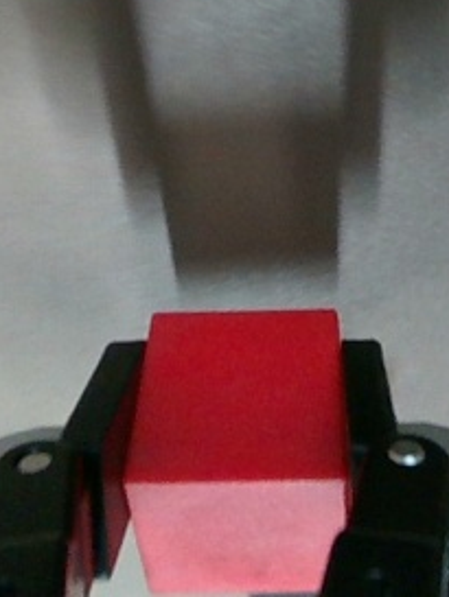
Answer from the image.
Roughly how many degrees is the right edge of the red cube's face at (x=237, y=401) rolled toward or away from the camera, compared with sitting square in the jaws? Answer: 2 degrees toward the camera
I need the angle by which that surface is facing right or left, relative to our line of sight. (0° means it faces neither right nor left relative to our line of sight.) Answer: 6 degrees left
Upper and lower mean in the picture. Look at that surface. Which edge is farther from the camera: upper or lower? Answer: the upper edge
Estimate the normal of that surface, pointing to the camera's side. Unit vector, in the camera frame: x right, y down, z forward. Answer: x=-0.09, y=-0.70, z=-0.71
